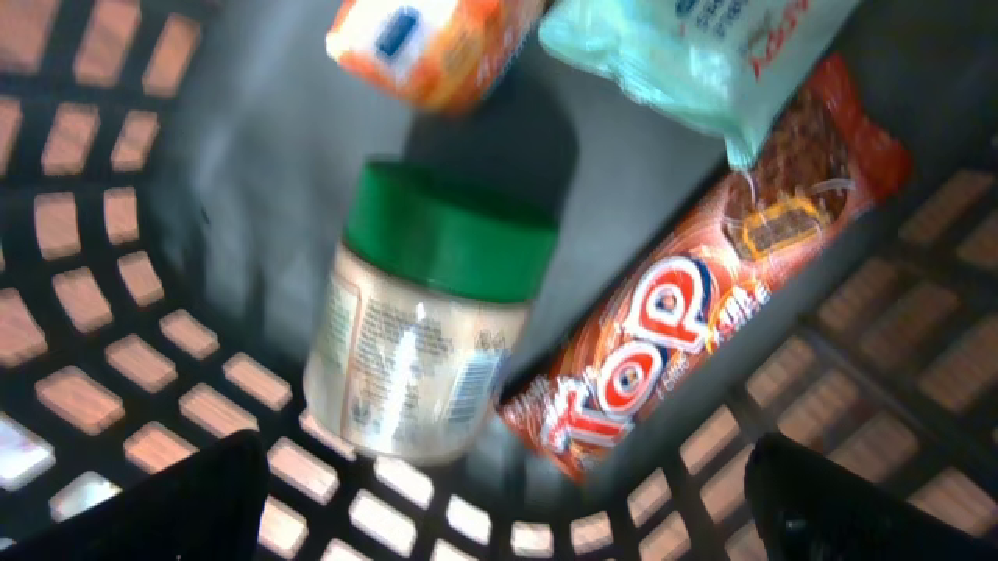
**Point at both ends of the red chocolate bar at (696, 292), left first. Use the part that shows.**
(532, 451) and (898, 94)

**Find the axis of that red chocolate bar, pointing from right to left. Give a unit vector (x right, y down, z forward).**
[-0.64, 0.72, 0.26]

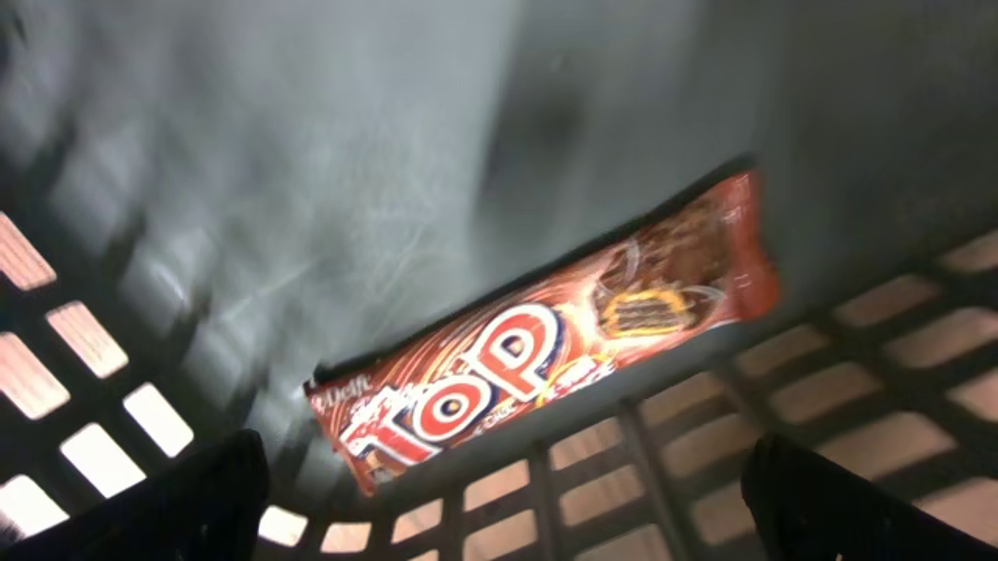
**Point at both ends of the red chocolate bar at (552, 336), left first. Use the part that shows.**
(328, 445) and (783, 222)

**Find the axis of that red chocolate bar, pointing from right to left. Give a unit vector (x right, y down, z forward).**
[-0.88, 0.45, 0.12]

